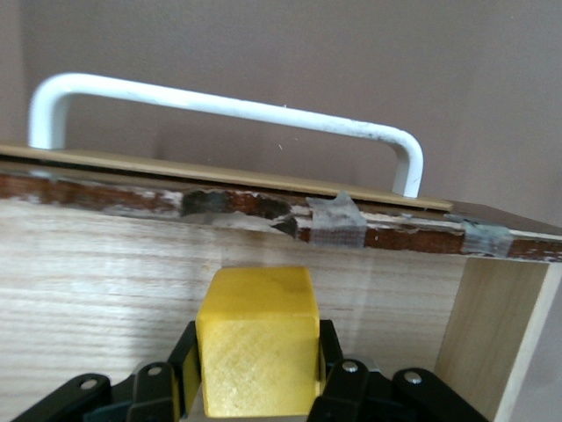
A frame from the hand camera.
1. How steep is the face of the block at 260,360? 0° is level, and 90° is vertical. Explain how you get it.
Normal (right, down, forward): x=0.02, y=0.19, z=-0.98
Up: x=0.15, y=0.31, z=-0.94
Result: 10 degrees
